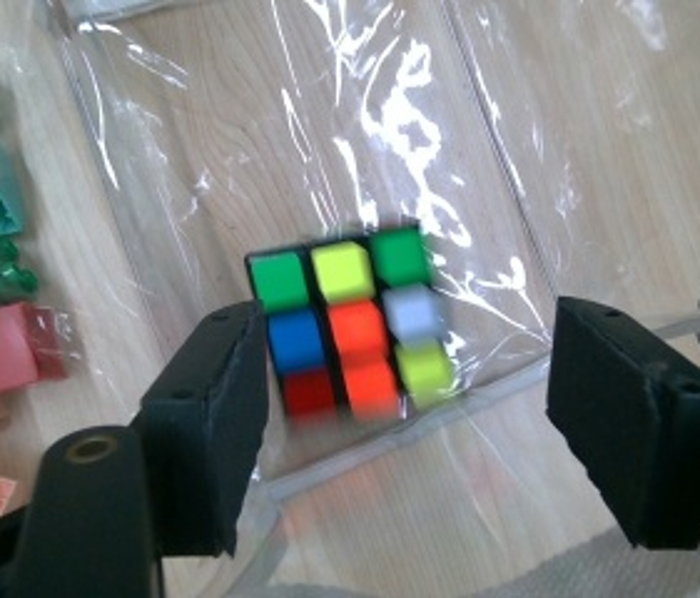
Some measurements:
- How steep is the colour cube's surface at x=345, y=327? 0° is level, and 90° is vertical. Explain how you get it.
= Normal (right, down, forward): [0.07, -0.01, -1.00]
Up: [0.17, -0.10, -0.98]
Result: 8 degrees
